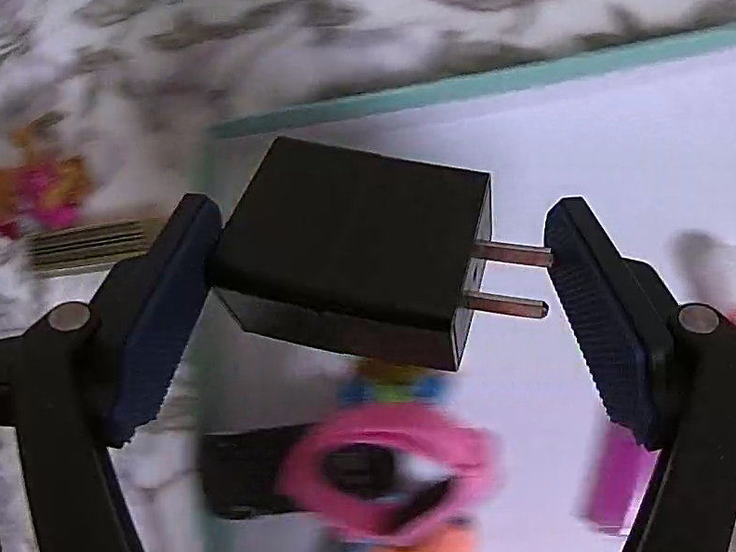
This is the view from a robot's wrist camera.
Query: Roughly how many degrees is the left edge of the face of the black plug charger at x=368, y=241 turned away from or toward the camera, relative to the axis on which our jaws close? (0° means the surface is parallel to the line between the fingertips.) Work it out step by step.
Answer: Normal (right, down, forward): (-0.06, -0.38, -0.92)
Line between the fingertips: (1.00, 0.00, -0.01)
Result: 3 degrees away
